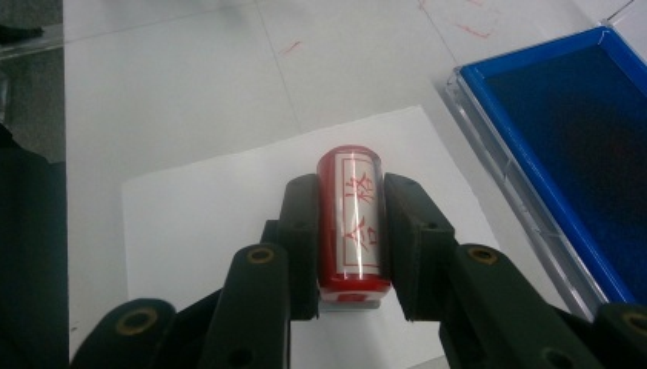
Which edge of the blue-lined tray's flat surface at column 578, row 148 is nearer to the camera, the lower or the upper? the lower edge
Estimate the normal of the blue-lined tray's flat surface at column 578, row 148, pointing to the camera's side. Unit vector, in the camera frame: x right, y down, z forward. (0.03, -0.39, -0.92)
